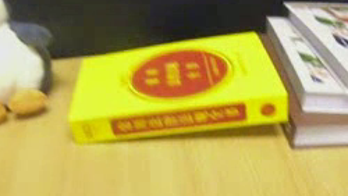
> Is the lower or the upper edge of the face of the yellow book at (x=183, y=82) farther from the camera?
Upper.
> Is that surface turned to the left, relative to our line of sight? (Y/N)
Y
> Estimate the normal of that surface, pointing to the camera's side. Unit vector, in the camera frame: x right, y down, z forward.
[-0.17, -0.82, -0.55]
